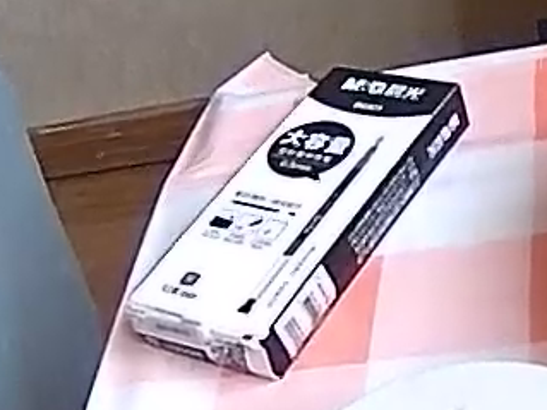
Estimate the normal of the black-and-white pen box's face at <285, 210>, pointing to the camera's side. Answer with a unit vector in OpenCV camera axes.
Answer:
x=-0.27, y=-0.77, z=-0.58
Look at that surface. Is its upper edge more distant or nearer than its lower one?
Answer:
more distant
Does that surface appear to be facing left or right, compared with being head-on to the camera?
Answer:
left
